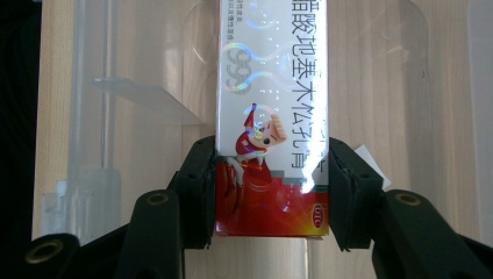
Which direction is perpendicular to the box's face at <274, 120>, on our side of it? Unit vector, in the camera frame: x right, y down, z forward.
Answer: (-0.05, -0.06, -1.00)
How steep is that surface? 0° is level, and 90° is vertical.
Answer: 3°
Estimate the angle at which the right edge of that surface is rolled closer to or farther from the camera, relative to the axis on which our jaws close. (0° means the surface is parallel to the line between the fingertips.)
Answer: 4° closer
